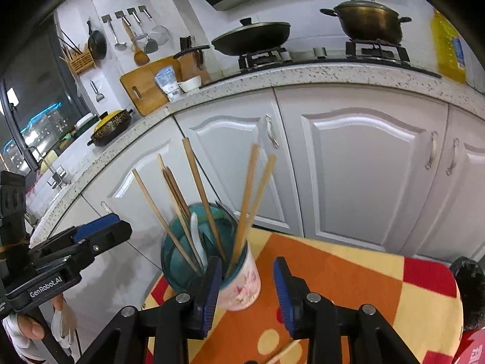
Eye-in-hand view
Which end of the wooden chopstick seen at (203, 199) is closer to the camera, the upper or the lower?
the upper end
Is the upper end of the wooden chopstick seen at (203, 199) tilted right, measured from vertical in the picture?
no
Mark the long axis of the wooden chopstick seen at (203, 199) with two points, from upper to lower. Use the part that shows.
(185, 138) and (225, 259)
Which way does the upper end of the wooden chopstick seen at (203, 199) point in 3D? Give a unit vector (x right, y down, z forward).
x=-0.26, y=-0.95, z=-0.15
